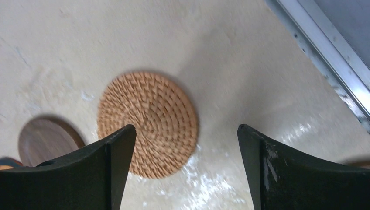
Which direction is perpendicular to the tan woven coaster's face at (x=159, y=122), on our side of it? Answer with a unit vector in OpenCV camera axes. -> x=-0.27, y=0.20, z=-0.94
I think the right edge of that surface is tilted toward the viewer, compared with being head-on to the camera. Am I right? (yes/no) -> Yes
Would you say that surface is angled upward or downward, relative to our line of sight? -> Down
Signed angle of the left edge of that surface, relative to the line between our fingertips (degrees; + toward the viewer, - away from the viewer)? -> -15
